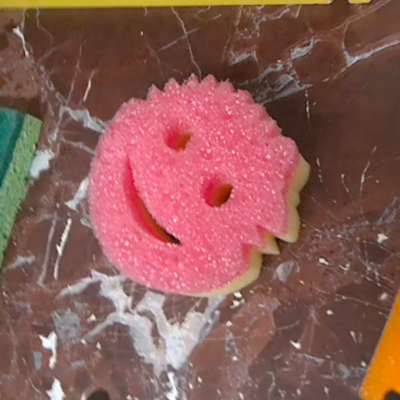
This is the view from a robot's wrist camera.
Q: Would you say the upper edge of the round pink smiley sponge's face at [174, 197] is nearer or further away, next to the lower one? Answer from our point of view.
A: Further away
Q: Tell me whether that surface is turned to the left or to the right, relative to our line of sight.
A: Left
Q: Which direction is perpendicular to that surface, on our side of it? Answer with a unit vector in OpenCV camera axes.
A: (-0.36, -0.24, -0.90)
